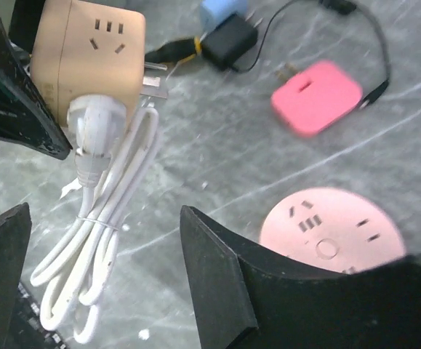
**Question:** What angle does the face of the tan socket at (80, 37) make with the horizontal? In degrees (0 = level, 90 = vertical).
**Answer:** 25 deg

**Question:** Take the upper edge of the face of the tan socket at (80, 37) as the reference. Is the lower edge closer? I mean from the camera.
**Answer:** Yes

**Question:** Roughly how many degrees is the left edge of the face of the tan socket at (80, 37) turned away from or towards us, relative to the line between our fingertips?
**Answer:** 4 deg towards

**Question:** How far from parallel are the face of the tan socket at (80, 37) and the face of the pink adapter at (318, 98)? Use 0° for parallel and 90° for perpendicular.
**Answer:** 26 deg

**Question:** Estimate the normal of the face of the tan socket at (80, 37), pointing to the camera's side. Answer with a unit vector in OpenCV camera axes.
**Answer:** (0.32, -0.42, -0.85)

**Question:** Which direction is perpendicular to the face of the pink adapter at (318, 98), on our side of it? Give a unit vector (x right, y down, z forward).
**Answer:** (-0.08, -0.23, -0.97)

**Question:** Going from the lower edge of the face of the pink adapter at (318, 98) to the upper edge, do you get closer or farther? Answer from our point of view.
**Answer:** Farther

